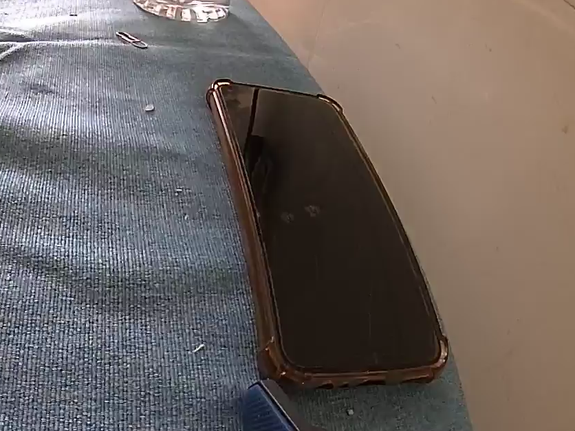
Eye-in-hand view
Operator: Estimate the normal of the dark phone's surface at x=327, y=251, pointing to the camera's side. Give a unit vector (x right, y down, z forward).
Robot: [0.33, -0.66, -0.67]
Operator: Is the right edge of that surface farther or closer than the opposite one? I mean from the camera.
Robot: farther
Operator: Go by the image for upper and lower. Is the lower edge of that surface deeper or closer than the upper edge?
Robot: closer
